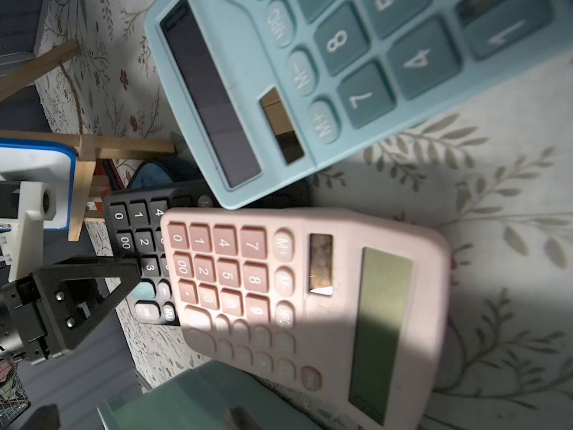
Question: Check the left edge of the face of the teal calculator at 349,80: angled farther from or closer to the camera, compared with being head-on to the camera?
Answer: Farther.

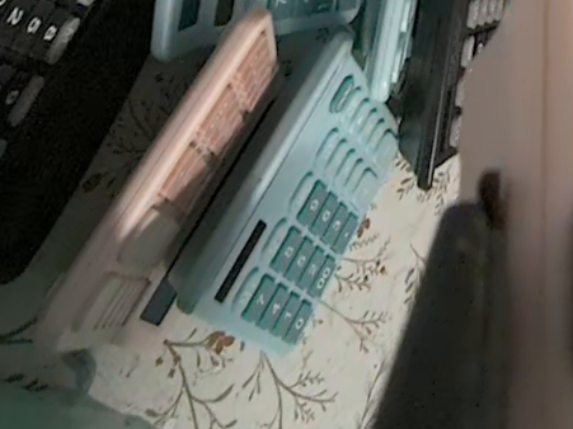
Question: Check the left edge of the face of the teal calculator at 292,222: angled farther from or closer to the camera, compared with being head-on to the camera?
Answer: Closer.

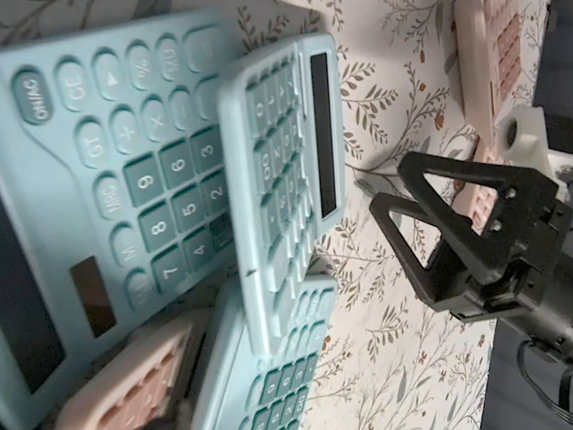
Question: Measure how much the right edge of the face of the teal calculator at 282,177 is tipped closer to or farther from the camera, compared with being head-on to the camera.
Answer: Farther by 74°.

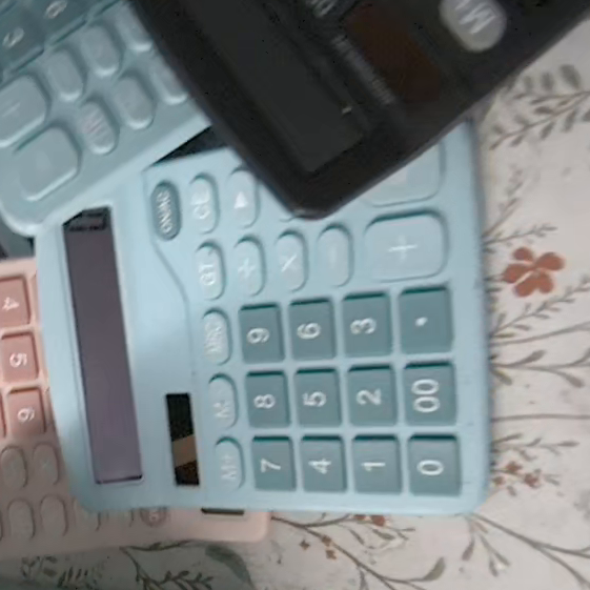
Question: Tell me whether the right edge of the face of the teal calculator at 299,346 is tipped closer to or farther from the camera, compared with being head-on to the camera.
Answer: Closer.

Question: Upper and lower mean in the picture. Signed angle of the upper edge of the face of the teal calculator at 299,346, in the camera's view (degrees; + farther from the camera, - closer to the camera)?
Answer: -9

